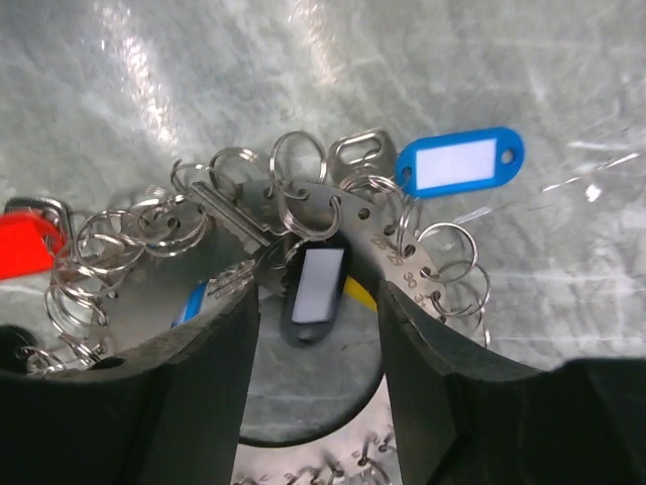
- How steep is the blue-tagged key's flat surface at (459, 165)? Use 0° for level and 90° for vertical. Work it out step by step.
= Normal (right, down, forward): (0.07, 0.25, -0.96)
Up: (0.08, 0.26, -0.96)
Result: 1 degree
